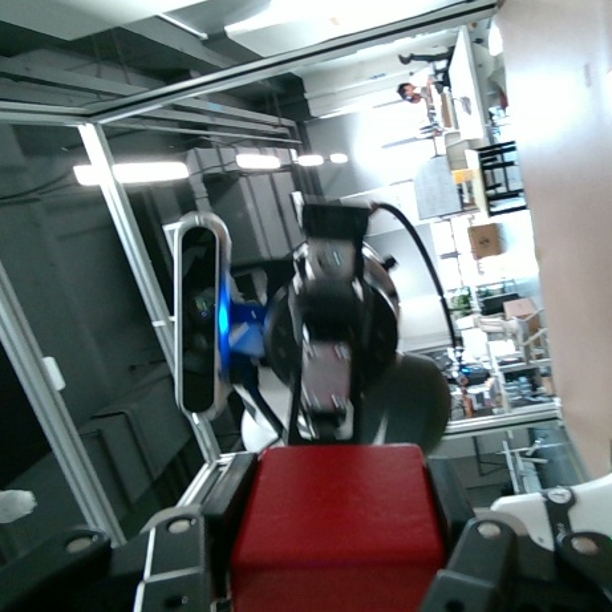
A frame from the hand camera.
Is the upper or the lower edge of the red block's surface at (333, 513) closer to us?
the lower edge
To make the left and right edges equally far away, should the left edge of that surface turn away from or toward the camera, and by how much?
turn it toward the camera by 4°
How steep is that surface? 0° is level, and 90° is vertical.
77°
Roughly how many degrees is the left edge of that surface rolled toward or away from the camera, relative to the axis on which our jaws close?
0°
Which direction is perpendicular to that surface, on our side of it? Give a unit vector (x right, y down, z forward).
(-0.05, -0.94, -0.34)
